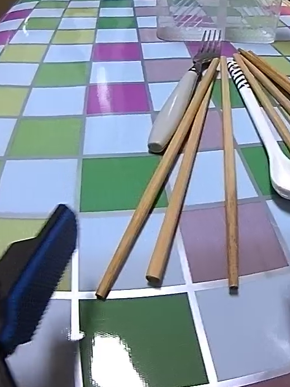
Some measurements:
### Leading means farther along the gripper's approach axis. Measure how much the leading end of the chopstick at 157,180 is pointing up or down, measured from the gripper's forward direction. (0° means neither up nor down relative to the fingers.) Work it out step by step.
Ends: upper 216,60; lower 99,298
Axis, lower to upper (right, down, forward): [0.36, -0.71, 0.61]
Fingers: [0.11, -0.47, 0.88]
Result: Up by 19 degrees

